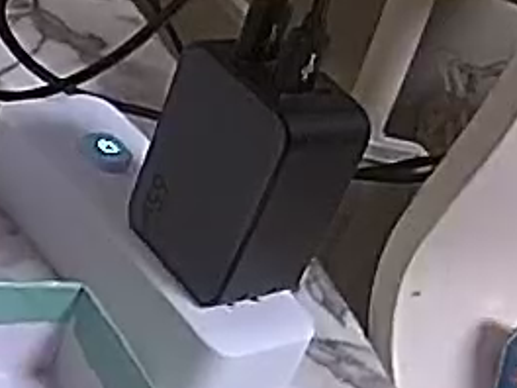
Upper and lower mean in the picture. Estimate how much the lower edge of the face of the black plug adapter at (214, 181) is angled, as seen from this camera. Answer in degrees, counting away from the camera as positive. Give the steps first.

Normal (right, down, forward): x=-0.65, y=0.13, z=-0.75
Result: 11

